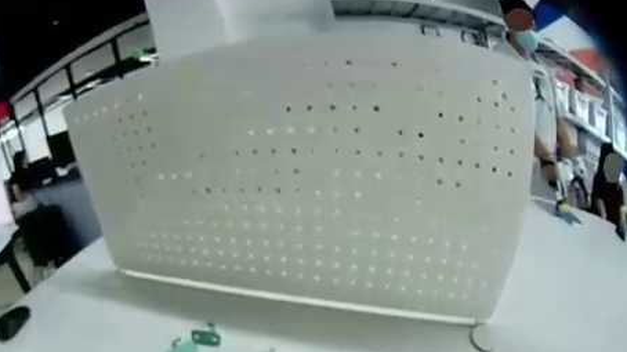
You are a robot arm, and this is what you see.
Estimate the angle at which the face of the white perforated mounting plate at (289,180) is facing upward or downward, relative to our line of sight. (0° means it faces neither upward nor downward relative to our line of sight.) downward by 18 degrees
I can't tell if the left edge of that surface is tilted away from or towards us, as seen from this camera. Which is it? away from us
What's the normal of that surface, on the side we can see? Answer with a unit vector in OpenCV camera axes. [-0.14, 0.28, -0.95]
